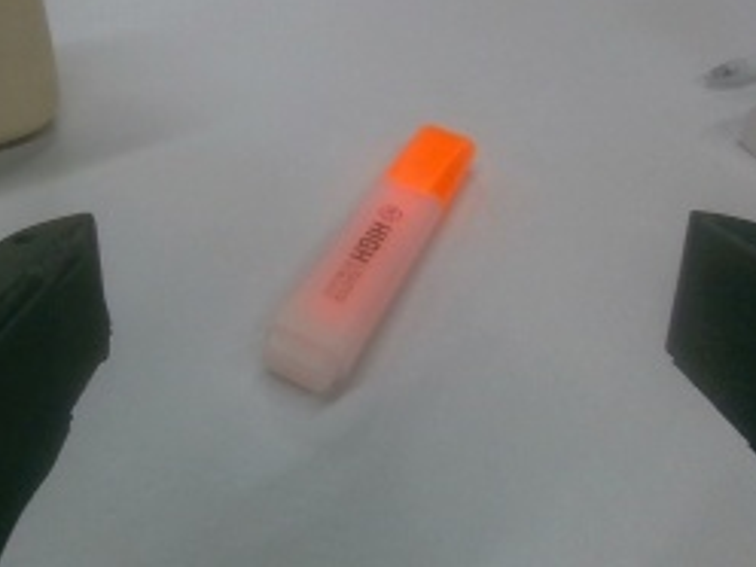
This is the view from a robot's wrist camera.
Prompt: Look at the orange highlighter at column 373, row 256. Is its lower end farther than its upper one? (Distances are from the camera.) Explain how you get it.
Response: Ends: lower column 289, row 382; upper column 456, row 131
Axis, upper to lower (right, down, forward): x=-0.41, y=0.65, z=-0.64
Result: Nope

